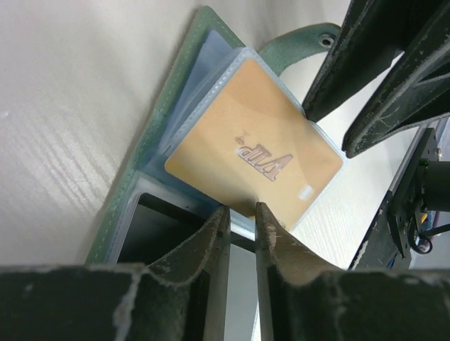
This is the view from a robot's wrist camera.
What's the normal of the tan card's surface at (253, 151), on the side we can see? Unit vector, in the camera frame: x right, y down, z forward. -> x=0.38, y=0.36, z=-0.85
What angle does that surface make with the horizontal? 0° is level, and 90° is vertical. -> 28°
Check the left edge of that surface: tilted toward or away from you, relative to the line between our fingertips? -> toward me
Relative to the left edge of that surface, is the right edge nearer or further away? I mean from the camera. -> further away
